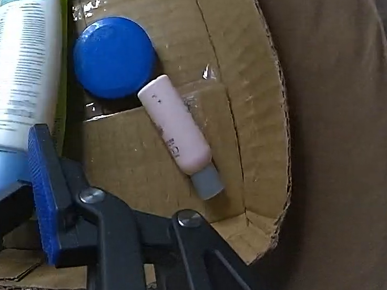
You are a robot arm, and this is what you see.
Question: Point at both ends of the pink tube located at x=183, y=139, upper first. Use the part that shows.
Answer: x=149, y=82 and x=214, y=197

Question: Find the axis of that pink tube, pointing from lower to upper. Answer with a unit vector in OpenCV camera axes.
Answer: x=-0.51, y=-0.84, z=-0.17

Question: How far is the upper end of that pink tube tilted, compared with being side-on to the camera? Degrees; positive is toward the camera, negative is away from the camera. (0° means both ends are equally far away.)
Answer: 8

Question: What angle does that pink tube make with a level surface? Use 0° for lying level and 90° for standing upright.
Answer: 8°

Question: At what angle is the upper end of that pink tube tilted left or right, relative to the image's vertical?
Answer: 29° left

